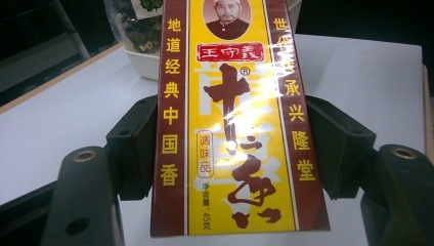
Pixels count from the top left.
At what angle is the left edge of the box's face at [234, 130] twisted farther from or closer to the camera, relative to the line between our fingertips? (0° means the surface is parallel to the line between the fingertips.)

closer by 1°

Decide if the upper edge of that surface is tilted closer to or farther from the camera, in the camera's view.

farther

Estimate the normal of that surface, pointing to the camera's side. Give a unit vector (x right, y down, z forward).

[0.01, -0.33, -0.94]

